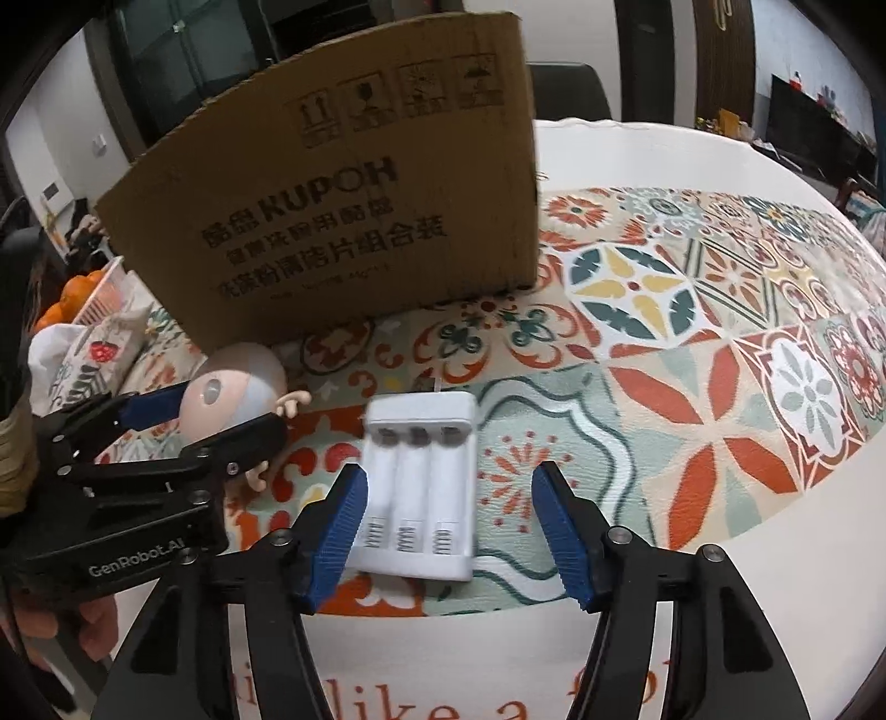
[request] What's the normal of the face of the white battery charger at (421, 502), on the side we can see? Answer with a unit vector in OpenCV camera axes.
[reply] (-0.20, -0.63, -0.75)
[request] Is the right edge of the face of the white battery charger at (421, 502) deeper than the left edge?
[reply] No
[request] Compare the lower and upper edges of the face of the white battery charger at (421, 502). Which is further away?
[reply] Upper
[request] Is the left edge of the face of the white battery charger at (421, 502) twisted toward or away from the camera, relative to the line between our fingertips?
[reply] Away
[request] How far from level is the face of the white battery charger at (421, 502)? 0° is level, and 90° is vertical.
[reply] 2 deg
